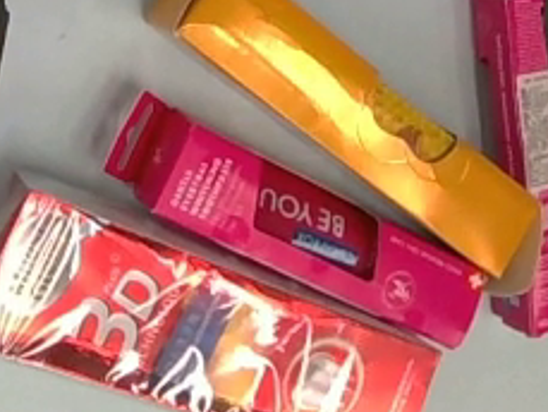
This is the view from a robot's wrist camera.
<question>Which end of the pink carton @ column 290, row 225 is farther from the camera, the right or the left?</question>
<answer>the right end</answer>
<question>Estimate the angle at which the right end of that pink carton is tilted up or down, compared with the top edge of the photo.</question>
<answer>down by 26°</answer>
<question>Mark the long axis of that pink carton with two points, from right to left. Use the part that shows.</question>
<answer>column 475, row 316 and column 116, row 138</answer>
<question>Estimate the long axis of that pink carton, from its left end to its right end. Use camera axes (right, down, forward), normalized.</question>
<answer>[0.82, 0.39, 0.43]</answer>
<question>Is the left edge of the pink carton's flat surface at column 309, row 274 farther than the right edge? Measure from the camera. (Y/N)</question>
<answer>N</answer>
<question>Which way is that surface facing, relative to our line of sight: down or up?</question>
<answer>down</answer>
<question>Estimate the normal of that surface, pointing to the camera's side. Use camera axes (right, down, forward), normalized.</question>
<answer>[0.39, 0.19, -0.90]</answer>
